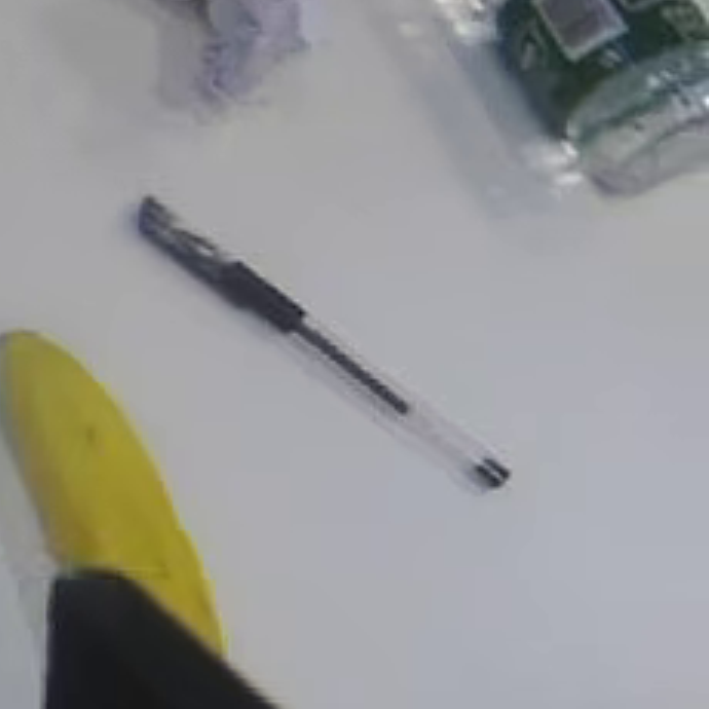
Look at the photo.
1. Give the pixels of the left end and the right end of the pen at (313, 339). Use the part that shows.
(138, 207) and (504, 485)
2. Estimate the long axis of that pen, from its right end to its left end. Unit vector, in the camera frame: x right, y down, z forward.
x=-0.76, y=-0.63, z=-0.17
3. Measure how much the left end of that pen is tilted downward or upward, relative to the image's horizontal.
Up by 37 deg
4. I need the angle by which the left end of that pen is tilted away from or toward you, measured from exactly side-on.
Toward by 8 deg
